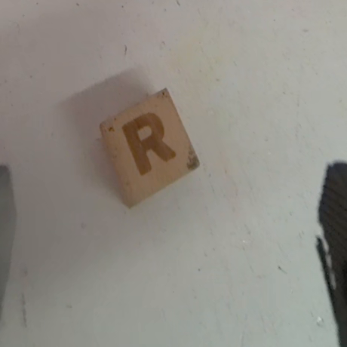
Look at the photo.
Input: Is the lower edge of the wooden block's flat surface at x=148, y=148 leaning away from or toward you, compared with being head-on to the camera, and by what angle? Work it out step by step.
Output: Normal (right, down, forward): (0.08, -0.06, -0.99)
Result: Toward me by 6°
